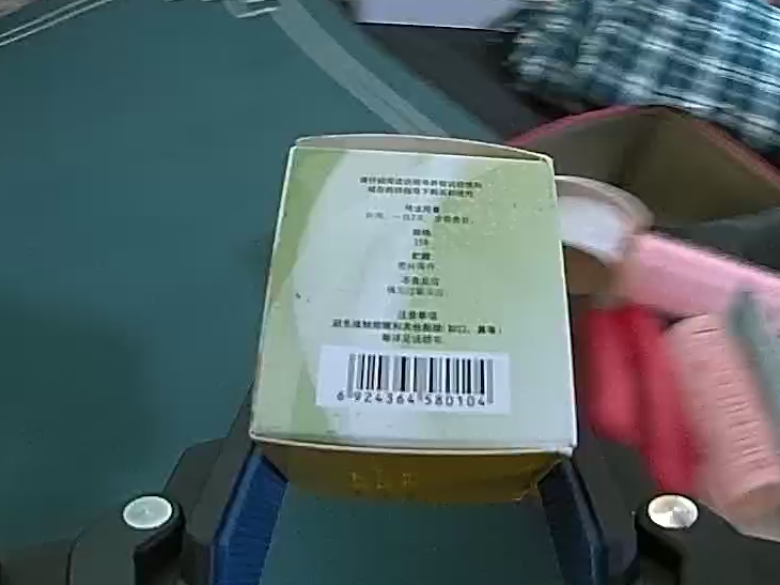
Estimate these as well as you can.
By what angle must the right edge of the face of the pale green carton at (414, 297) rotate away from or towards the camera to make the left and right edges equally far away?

turn it towards the camera by 5 degrees

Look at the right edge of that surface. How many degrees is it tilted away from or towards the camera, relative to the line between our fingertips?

away from the camera by 3 degrees

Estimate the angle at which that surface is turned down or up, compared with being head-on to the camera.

up by 25 degrees

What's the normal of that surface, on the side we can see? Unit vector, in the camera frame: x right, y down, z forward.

x=0.04, y=-0.43, z=-0.90

